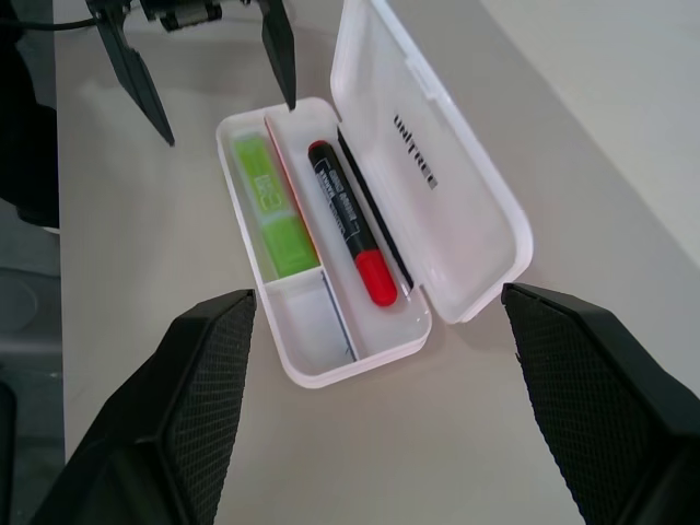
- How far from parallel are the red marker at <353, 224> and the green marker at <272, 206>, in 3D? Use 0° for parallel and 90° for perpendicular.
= 3 degrees
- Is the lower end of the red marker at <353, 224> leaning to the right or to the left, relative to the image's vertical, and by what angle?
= right by 25 degrees
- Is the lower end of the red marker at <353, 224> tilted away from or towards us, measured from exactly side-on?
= towards
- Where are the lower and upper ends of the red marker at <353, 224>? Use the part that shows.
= <390, 305> and <315, 142>
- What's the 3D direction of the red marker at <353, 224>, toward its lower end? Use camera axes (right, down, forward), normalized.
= (0.37, 0.84, -0.39)
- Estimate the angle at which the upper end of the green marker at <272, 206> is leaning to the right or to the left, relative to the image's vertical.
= left by 22 degrees
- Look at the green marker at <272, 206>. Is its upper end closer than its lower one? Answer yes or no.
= no
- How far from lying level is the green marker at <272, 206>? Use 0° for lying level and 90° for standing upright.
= 0 degrees
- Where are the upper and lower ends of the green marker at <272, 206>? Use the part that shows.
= <245, 136> and <299, 272>
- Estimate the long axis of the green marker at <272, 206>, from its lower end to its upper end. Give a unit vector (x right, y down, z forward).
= (-0.38, -0.82, 0.43)
